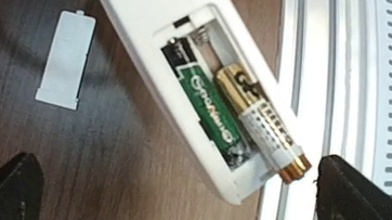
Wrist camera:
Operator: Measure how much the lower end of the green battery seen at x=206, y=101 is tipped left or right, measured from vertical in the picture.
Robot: 29 deg right
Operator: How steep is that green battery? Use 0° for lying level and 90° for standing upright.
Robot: 9 deg
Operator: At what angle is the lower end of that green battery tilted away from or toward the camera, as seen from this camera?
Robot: 11 deg away
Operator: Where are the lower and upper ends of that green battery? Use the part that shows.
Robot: x=241, y=163 and x=172, y=39
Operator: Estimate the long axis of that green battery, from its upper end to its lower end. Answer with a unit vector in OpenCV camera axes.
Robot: [0.48, 0.86, 0.18]
